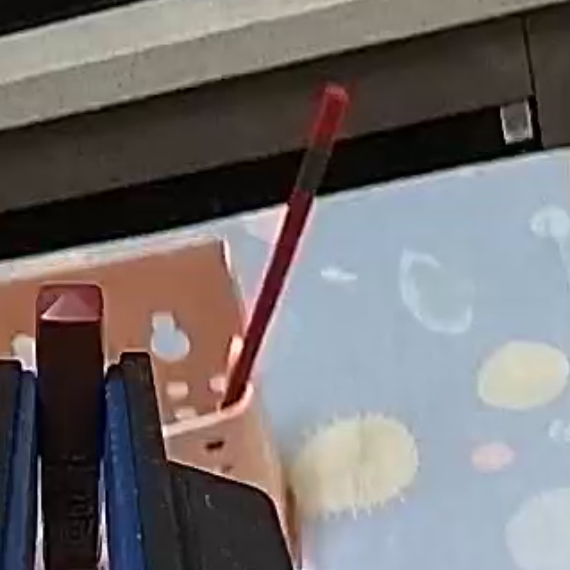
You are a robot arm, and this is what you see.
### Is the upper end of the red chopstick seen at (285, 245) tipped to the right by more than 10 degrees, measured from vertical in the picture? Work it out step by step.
Ends: upper (341, 83); lower (226, 407)
Result: yes

